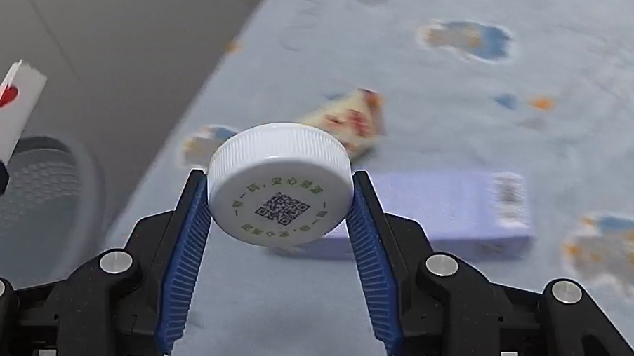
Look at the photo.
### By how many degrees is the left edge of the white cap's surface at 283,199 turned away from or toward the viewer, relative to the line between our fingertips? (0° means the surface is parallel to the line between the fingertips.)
toward the viewer by 3 degrees

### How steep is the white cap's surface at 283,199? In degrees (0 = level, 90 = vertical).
83 degrees

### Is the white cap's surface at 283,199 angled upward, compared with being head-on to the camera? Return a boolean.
false

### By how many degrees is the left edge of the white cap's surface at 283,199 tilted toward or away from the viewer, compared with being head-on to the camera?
toward the viewer by 5 degrees

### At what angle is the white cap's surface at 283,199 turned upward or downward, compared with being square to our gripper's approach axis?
downward by 16 degrees

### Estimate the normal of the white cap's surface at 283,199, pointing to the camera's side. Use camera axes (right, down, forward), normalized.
x=0.11, y=0.70, z=-0.70

